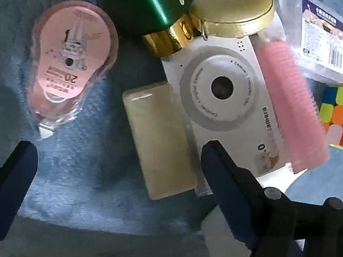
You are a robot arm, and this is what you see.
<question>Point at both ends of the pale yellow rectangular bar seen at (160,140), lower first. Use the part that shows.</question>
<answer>(175,195) and (144,85)</answer>
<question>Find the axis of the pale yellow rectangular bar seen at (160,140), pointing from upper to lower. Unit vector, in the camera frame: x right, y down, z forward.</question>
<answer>[0.27, 0.93, 0.25]</answer>
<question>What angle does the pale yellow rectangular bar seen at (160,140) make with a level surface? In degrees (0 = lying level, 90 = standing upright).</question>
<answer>6°</answer>
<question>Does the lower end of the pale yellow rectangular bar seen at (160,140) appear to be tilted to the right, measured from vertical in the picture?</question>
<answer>yes</answer>
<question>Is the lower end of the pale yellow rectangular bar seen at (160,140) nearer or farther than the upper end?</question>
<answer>farther</answer>
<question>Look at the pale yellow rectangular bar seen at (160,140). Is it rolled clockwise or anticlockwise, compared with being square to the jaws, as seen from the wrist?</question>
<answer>anticlockwise</answer>
